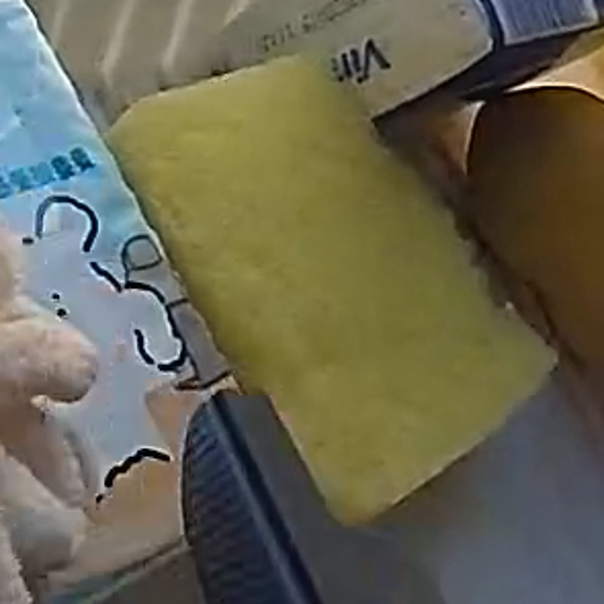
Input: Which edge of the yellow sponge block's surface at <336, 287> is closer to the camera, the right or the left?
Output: The left edge
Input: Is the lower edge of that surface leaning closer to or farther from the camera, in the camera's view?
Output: Closer to the camera
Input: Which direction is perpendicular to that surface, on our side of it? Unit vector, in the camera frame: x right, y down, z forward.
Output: (0.64, -0.40, -0.65)
